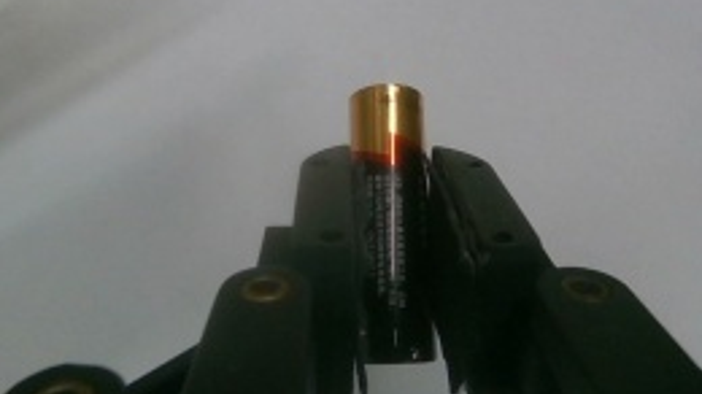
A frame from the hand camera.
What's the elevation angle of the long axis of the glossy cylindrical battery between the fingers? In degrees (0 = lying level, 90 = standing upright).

12°.

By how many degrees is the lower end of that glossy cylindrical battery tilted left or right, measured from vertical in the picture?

2° right.

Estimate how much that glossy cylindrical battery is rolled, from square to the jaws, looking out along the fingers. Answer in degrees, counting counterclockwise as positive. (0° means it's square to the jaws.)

2

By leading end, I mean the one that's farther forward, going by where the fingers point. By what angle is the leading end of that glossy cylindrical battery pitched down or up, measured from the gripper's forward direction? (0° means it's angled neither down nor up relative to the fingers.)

62° up.

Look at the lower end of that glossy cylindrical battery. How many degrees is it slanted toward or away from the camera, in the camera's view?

4° toward.

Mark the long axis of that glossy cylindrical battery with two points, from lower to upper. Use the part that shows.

(398, 362) and (386, 84)

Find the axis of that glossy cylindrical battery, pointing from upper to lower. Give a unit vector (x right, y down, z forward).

x=0.03, y=0.99, z=-0.12

